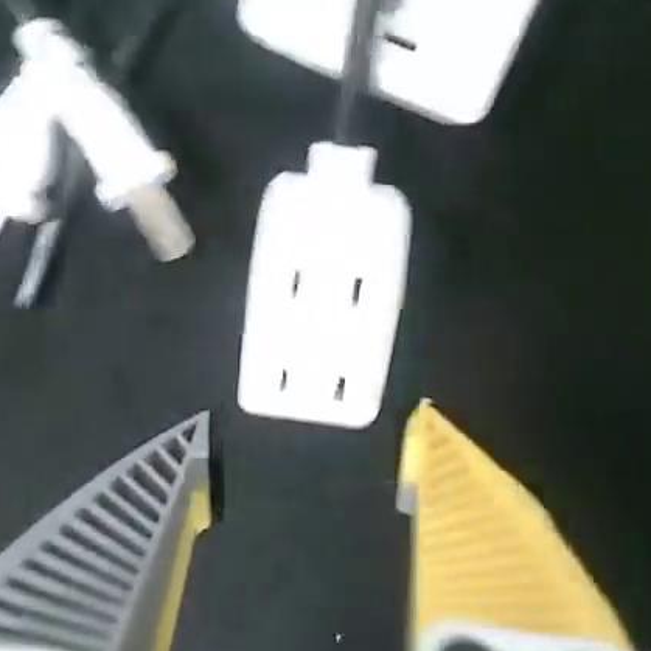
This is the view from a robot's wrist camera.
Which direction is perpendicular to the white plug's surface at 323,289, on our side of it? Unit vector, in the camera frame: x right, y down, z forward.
[-0.02, 0.21, -0.98]

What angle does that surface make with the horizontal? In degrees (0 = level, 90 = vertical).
4°

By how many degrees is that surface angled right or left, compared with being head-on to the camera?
Left by 1°

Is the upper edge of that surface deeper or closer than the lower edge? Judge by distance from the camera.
Closer

